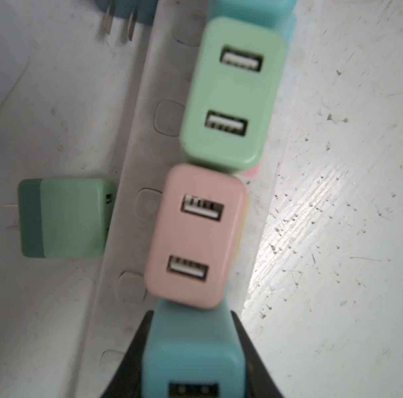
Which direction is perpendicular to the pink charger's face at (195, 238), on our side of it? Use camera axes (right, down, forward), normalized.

x=0.02, y=0.08, z=-1.00

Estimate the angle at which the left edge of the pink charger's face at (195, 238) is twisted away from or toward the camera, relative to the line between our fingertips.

3° away from the camera.

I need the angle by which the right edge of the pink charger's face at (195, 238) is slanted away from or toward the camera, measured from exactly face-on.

0°.

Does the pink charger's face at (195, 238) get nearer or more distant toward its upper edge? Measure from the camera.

Nearer.

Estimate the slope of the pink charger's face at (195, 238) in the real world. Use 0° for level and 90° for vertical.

1°.

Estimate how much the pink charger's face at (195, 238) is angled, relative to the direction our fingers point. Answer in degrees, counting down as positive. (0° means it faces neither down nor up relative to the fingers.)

-23

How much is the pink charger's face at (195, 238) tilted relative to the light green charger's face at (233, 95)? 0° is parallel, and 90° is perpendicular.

1°.

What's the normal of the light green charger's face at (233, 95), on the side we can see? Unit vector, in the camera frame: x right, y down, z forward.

x=0.03, y=0.06, z=-1.00

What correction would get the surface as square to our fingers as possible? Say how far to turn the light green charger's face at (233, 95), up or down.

Turn it 24° down.

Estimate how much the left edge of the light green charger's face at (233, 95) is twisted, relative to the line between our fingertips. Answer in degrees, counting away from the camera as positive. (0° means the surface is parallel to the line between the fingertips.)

2

